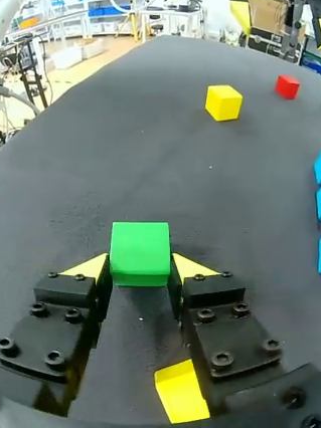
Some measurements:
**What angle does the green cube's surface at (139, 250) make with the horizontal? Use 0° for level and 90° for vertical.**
2 degrees.

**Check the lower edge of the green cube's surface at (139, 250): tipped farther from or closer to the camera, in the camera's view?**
Closer.

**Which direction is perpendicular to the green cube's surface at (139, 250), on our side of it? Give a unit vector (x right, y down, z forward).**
x=0.05, y=-0.53, z=-0.84

